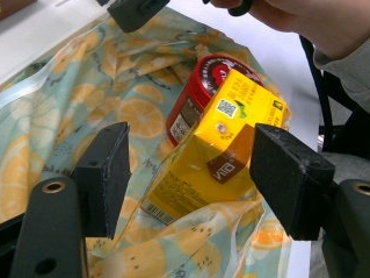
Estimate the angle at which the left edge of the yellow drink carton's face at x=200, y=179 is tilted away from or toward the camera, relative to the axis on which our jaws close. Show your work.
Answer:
Normal (right, down, forward): x=-0.38, y=0.64, z=-0.67
Line between the fingertips: x=1.00, y=0.00, z=0.07
Result: 25 degrees away from the camera.
